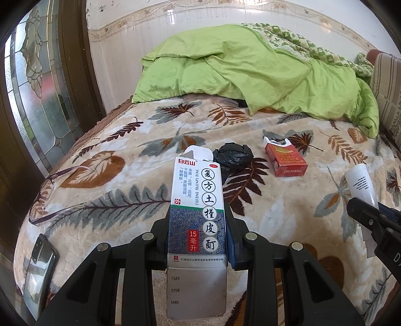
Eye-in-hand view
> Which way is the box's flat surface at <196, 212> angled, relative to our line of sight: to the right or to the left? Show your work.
Normal (right, down, forward): x=0.27, y=-0.59, z=-0.76
Result: Right.
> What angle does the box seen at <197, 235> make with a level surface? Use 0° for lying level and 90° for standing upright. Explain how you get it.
Ends: upper <199, 146>; lower <195, 321>
Axis, lower to upper (right, down, forward): x=0.01, y=-0.81, z=0.59
Up: x=-0.05, y=-0.77, z=-0.64
Result: 14 degrees.
